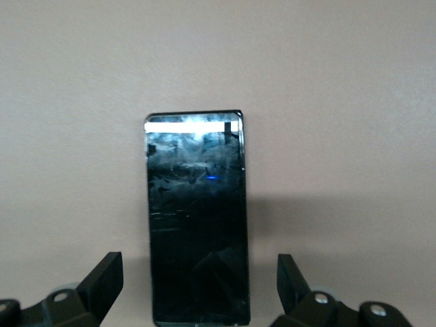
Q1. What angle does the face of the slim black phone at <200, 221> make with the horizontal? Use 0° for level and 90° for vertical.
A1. 2°.

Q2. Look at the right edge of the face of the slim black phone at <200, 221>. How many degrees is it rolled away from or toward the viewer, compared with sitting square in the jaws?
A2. 1° toward the viewer.

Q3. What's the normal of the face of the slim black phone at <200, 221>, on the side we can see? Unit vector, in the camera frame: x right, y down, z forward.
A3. [-0.02, 0.00, -1.00]

